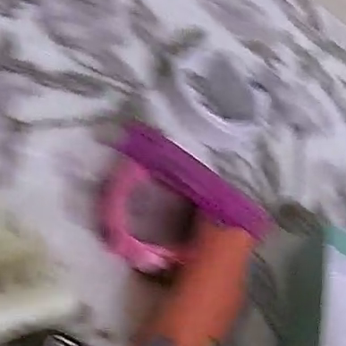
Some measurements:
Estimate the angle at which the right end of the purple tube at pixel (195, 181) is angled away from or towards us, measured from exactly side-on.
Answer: 9° away.
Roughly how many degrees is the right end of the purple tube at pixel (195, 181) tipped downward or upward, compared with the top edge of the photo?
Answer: 34° down.
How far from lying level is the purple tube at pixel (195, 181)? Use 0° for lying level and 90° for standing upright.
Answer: 5°.
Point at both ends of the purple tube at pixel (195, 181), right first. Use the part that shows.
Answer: (265, 231) and (122, 133)
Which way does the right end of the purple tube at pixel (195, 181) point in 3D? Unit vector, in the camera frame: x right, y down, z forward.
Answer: x=0.84, y=0.54, z=0.11
